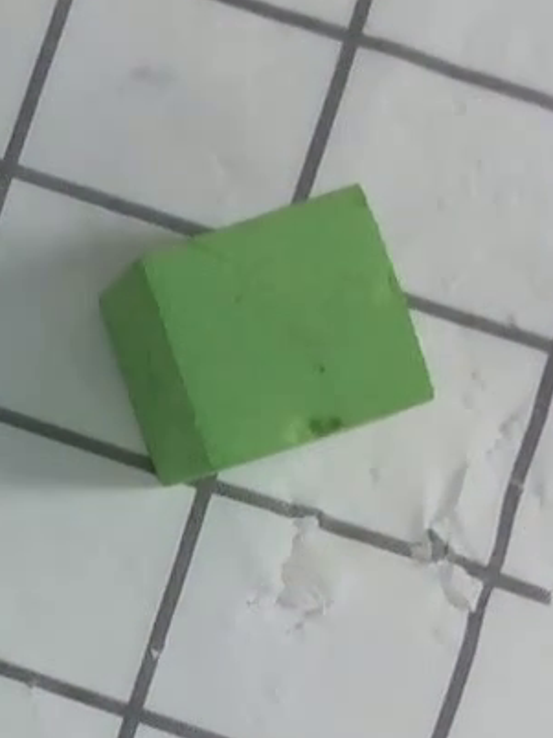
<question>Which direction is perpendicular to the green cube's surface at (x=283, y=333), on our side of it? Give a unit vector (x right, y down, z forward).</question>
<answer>(0.28, -0.16, -0.95)</answer>
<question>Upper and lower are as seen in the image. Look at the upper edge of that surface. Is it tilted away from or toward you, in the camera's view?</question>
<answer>away from me</answer>
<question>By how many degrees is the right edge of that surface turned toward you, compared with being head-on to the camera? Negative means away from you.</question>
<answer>-17</answer>
